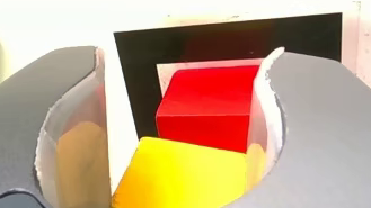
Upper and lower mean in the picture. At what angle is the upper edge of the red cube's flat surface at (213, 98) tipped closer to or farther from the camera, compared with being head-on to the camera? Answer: 59° farther from the camera.
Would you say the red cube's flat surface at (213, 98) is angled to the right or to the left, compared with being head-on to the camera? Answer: To the left.
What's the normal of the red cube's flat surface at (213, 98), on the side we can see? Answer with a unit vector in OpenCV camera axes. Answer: [-0.11, -0.85, -0.51]
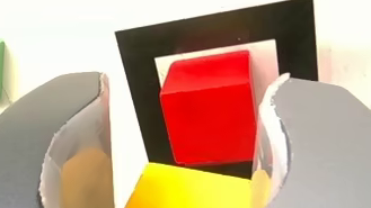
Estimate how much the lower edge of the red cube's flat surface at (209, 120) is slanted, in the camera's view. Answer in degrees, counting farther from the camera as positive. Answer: 30
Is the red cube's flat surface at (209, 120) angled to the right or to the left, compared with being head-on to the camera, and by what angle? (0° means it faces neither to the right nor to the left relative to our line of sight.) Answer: 2° to the left.
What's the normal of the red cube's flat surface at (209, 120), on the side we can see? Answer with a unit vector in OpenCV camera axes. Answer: [-0.08, 0.47, -0.88]
